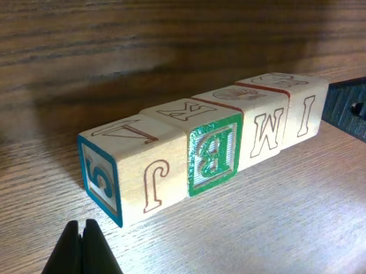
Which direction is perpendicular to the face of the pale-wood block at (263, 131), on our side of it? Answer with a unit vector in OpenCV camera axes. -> x=0.70, y=0.29, z=-0.65
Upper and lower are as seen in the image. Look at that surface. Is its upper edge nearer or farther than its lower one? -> nearer
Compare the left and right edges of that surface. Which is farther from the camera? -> right
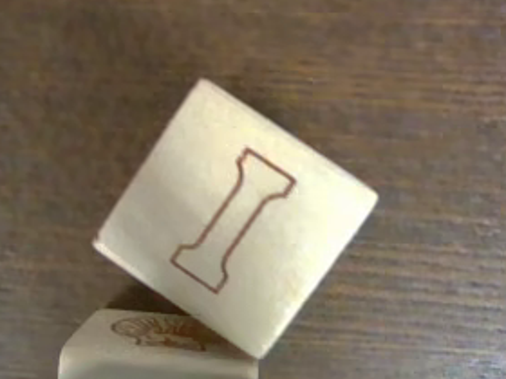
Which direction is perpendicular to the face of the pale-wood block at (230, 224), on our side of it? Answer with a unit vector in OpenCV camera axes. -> x=0.04, y=0.03, z=-1.00
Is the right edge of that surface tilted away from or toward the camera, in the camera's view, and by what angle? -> 0°
